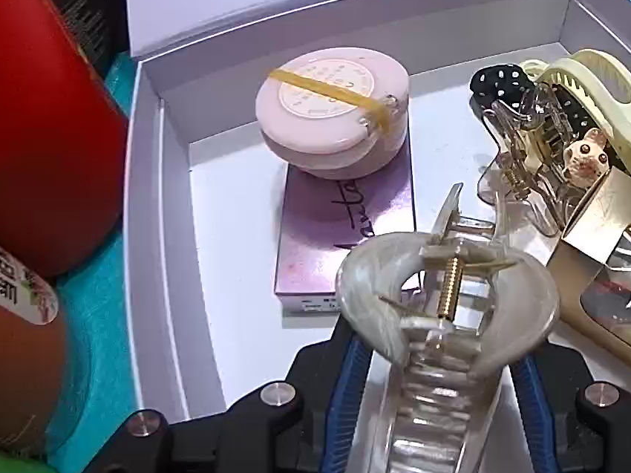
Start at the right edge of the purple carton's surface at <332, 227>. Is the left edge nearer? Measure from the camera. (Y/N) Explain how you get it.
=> Normal (right, down, forward): [-0.19, -0.46, -0.87]
Result: N
